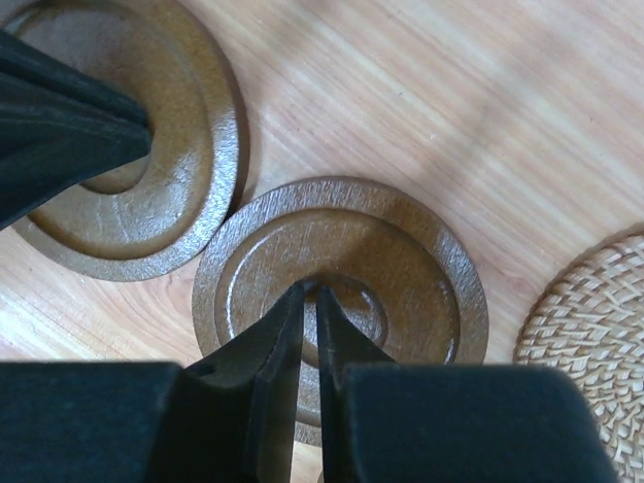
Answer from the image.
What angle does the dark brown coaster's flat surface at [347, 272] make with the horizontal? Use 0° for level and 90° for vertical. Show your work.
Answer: Normal (right, down, forward): (-0.18, 0.27, -0.95)
Up: (-0.18, 0.30, -0.94)
Result: 2°
